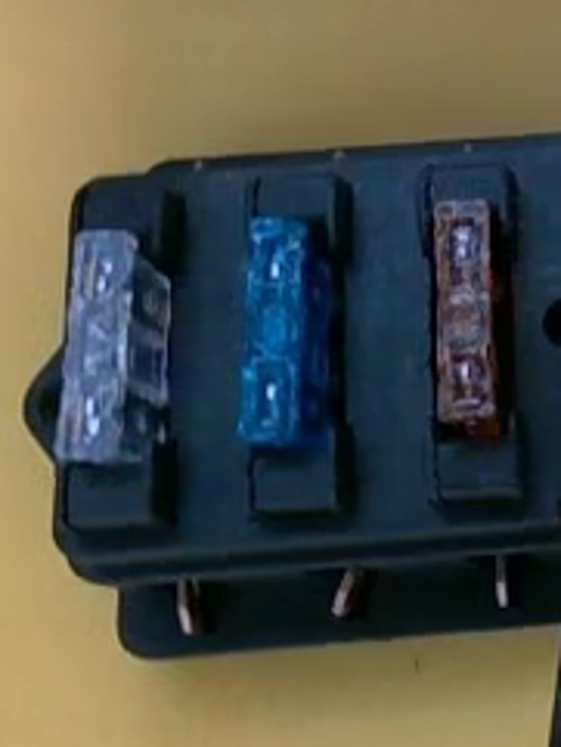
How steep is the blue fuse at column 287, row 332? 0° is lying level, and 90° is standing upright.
1 degree
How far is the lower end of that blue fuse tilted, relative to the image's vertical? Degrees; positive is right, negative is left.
0
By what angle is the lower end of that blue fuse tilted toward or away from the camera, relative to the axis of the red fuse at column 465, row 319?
away by 4 degrees
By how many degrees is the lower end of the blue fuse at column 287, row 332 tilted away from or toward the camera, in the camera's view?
toward by 13 degrees
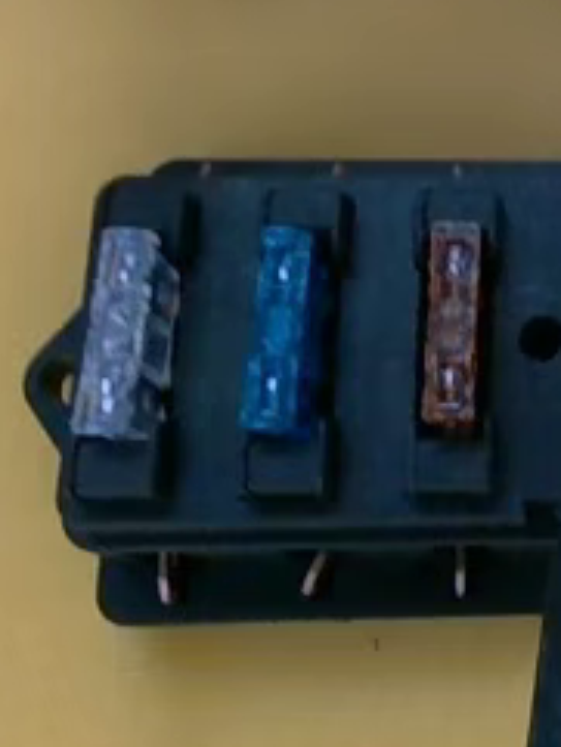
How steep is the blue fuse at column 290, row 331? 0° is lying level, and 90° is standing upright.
5 degrees
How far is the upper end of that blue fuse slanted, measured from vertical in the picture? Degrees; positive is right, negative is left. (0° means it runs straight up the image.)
6
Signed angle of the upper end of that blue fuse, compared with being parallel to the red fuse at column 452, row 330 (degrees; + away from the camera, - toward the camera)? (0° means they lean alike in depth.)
0
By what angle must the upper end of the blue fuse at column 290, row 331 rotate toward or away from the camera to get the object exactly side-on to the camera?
turn it toward the camera by 16 degrees
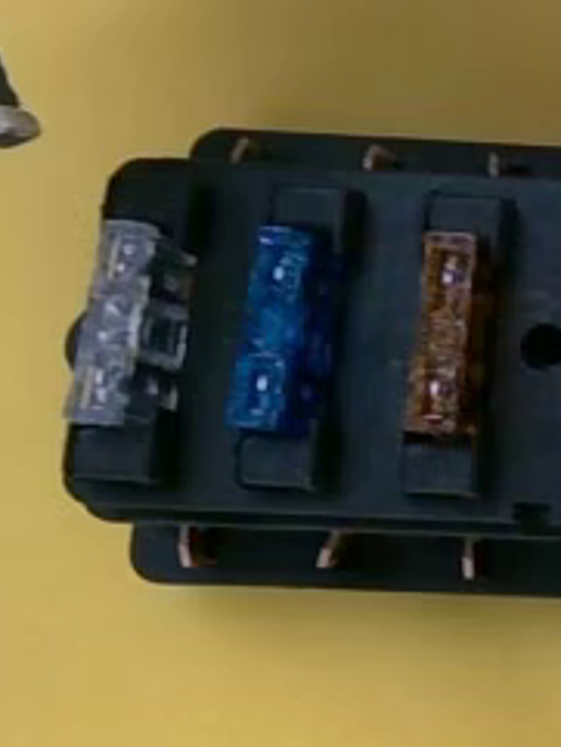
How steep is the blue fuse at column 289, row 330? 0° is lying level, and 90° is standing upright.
2 degrees
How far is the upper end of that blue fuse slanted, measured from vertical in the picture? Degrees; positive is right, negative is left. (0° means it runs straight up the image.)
7
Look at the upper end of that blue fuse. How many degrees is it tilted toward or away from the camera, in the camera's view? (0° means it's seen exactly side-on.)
away by 8 degrees
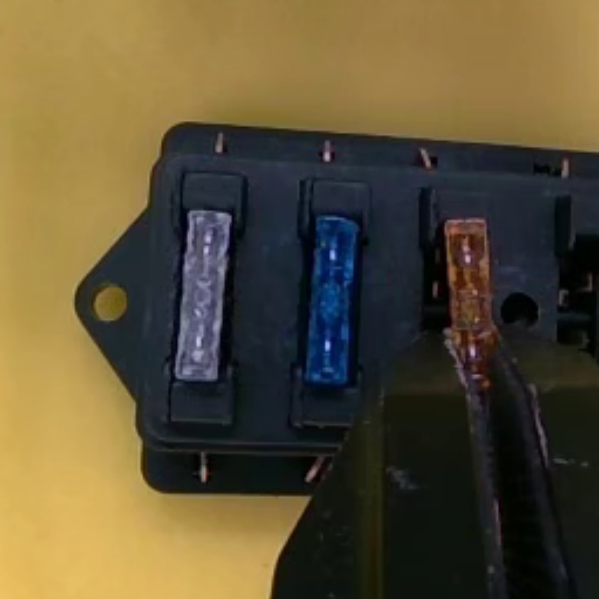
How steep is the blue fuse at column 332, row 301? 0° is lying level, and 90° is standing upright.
2 degrees
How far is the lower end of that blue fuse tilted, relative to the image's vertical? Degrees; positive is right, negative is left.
-3
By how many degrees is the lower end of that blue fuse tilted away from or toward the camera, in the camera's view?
toward by 6 degrees
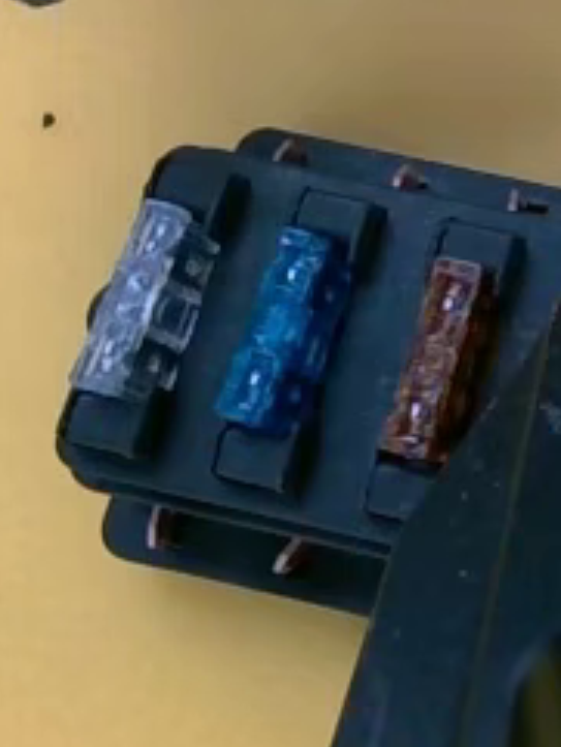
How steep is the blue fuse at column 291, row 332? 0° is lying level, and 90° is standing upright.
5 degrees
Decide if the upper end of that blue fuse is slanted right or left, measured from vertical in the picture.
right
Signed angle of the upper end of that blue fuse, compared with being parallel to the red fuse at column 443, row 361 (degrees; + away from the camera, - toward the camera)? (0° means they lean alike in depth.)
0
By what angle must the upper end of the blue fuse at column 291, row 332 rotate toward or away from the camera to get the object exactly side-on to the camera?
turn it toward the camera by 9 degrees
